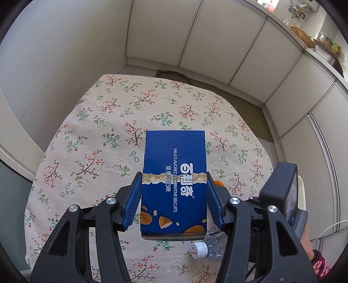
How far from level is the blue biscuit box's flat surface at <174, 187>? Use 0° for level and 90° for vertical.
17°
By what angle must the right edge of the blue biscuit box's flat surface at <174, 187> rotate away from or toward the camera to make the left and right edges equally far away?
0°
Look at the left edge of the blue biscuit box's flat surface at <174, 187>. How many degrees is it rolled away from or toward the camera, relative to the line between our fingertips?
1° away
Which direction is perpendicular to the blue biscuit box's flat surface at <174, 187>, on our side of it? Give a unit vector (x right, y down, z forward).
[0.00, -0.37, -0.93]
